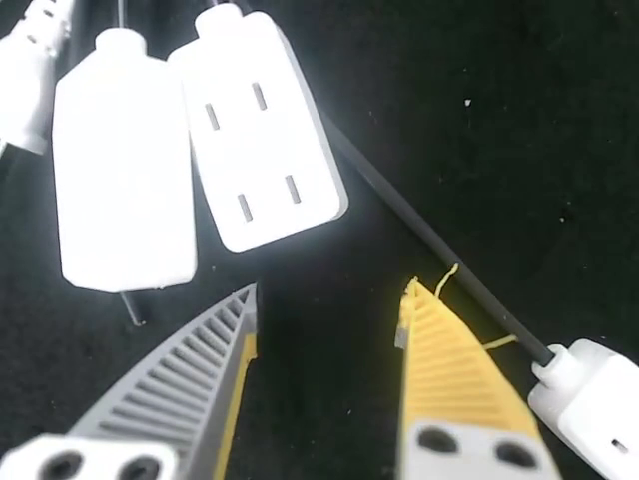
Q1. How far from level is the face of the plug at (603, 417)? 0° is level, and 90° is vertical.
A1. 13 degrees.

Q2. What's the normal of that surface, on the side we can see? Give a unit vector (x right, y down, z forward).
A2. [-0.06, -0.05, -1.00]

